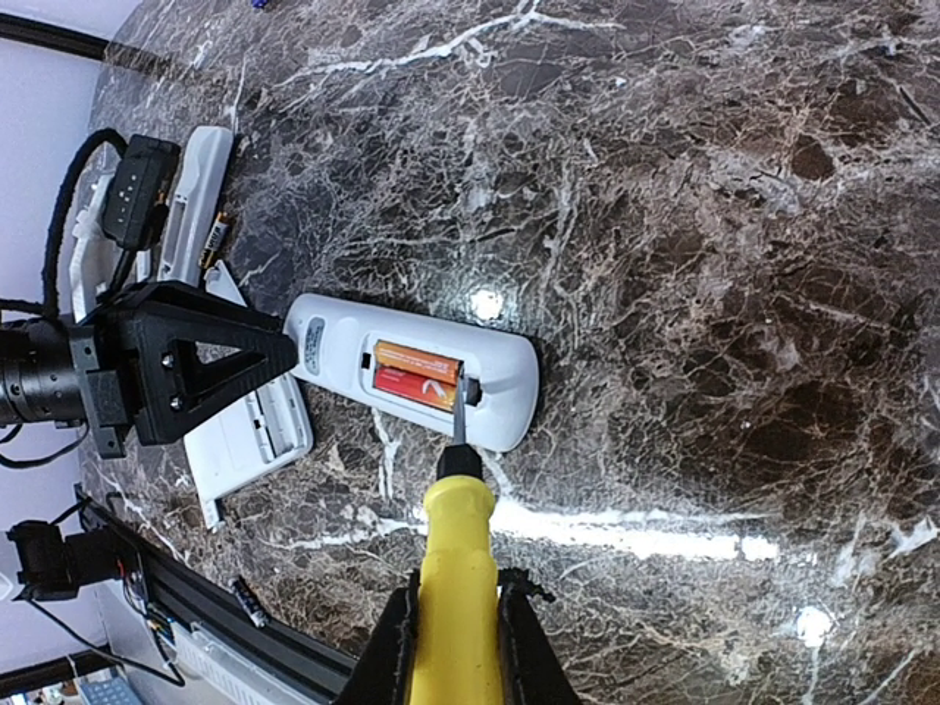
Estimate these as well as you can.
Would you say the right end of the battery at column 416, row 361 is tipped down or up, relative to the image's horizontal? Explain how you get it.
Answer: Ends: right column 459, row 372; left column 373, row 350
Result: down
